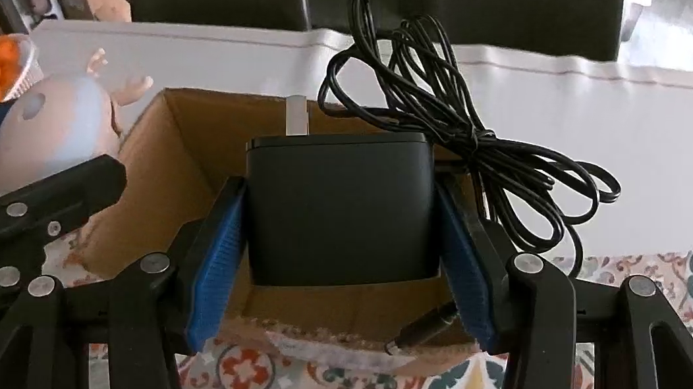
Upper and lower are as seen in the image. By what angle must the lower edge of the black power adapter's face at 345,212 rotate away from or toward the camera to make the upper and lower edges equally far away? Turn it 3° toward the camera
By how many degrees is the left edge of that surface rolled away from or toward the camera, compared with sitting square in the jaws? 0°
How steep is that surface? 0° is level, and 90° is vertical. 32°
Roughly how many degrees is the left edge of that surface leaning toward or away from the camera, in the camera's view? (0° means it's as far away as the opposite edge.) 1° toward
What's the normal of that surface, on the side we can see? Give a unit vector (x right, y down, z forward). x=0.02, y=0.01, z=-1.00
